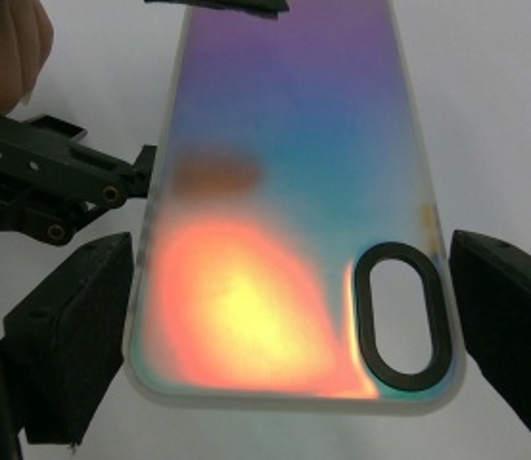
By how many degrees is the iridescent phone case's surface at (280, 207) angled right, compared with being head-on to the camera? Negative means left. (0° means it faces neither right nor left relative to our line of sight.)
3

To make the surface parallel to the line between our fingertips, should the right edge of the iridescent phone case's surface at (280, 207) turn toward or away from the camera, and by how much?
turn it 1° away from the camera

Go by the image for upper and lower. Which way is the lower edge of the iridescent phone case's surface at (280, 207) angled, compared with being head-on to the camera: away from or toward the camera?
toward

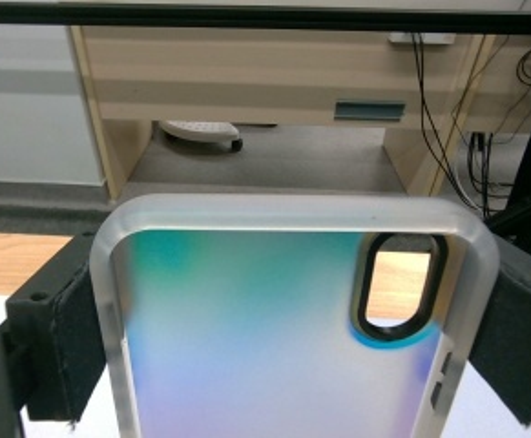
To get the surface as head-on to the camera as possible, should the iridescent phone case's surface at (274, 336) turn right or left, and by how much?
turn it 10° left

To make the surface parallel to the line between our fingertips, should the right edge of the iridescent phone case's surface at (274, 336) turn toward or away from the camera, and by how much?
turn it 4° toward the camera

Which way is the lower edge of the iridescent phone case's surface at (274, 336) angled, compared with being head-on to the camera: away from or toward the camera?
away

